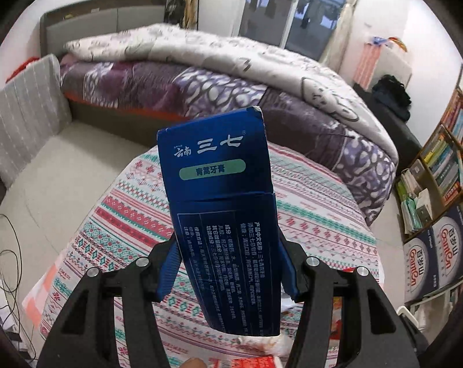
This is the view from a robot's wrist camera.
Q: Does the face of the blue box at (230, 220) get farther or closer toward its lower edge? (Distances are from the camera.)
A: Farther
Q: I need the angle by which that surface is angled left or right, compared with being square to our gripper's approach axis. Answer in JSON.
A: {"direction": "left", "degrees": 12}
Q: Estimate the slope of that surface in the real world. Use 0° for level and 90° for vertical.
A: 50°
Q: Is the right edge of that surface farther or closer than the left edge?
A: Closer
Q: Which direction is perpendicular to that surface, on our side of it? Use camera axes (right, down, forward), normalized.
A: (-0.18, 0.15, -0.97)
